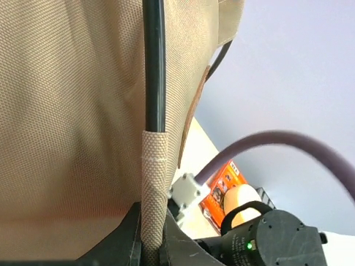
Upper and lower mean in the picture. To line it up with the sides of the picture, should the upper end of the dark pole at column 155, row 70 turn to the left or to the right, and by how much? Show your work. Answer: Ends: upper column 155, row 0; lower column 155, row 132
Result: 0°.
